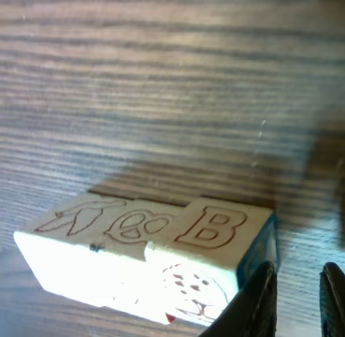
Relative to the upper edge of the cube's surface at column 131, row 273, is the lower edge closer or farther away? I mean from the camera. Farther away.
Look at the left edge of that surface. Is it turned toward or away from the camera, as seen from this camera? Away from the camera.
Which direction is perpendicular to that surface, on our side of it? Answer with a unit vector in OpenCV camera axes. [-0.58, 0.44, -0.69]
